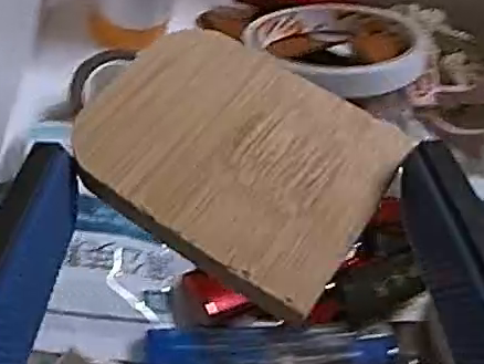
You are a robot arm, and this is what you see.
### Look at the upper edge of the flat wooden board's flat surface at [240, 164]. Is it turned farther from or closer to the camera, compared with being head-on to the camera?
Farther

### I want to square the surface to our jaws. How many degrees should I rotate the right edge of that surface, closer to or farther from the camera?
Turn it farther from the camera by 1 degree

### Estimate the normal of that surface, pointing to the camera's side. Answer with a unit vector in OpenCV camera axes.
(0.01, -0.38, -0.93)

